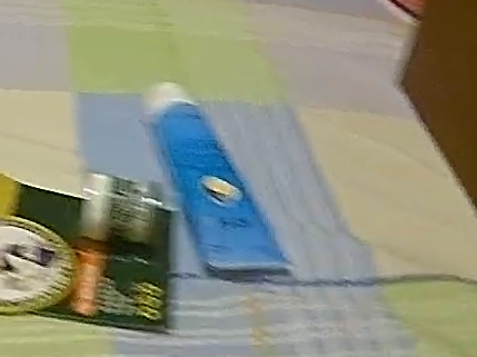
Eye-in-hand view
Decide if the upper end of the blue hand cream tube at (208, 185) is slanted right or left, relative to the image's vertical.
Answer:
left
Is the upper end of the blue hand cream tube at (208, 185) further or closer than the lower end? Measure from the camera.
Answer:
further
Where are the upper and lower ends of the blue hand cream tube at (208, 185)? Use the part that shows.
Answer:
(159, 84) and (256, 286)
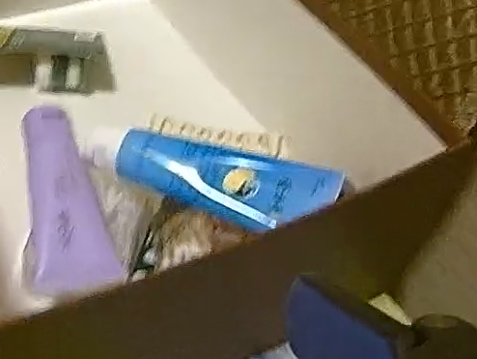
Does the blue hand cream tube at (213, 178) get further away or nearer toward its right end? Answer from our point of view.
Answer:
nearer
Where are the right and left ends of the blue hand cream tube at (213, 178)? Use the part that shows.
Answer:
(338, 212) and (88, 142)
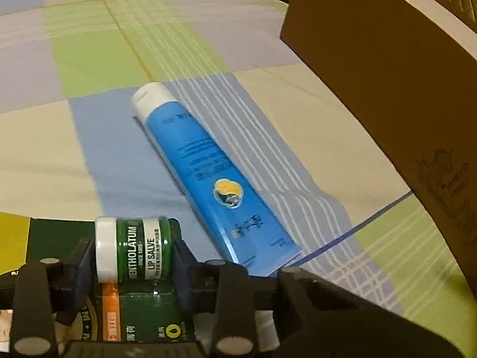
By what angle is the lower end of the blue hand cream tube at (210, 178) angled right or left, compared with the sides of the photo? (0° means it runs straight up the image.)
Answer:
right by 37 degrees
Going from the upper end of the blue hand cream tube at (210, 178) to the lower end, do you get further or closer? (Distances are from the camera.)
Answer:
closer
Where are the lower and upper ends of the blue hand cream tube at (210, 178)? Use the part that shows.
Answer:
(276, 271) and (140, 88)
